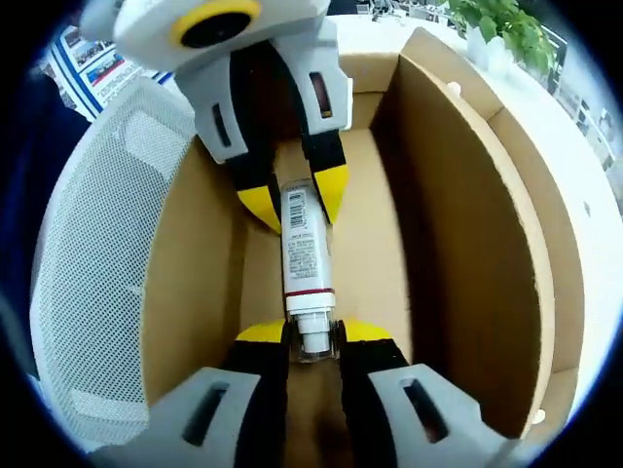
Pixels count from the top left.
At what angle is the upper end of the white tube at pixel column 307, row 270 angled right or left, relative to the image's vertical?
Left by 6 degrees.

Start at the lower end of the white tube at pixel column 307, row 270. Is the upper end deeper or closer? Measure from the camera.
Deeper.

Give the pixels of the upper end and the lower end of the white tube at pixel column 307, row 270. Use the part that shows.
column 298, row 180 and column 317, row 359

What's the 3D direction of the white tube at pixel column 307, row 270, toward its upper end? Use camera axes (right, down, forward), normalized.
x=-0.11, y=-0.90, z=0.42

